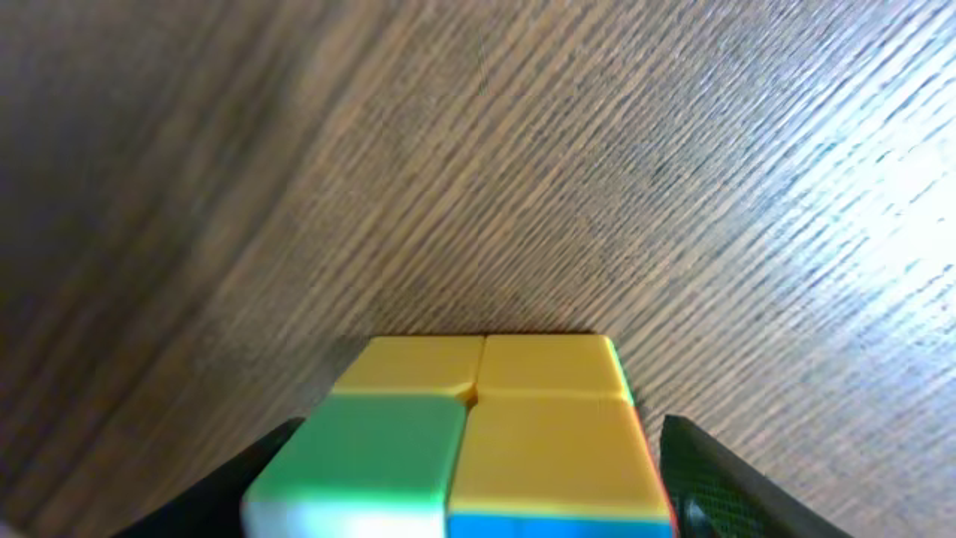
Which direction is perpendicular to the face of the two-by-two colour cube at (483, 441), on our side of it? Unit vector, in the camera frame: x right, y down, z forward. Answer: x=-0.05, y=-0.95, z=-0.30
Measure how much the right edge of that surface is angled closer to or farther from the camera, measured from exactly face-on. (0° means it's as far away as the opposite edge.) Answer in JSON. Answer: {"direction": "closer", "degrees": 4}
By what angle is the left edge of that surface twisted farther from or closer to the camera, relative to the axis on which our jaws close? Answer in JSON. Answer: {"direction": "farther", "degrees": 3}
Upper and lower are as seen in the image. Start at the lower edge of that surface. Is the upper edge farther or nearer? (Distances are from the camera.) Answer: farther
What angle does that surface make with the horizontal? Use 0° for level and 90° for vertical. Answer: 88°
